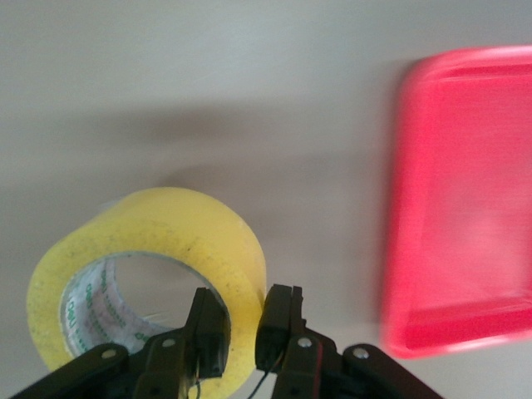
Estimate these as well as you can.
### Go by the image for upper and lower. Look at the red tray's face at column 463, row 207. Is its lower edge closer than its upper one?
no

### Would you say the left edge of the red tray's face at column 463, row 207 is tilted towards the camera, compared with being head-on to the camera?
yes

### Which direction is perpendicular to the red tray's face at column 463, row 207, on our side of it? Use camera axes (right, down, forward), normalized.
x=0.16, y=0.34, z=-0.93

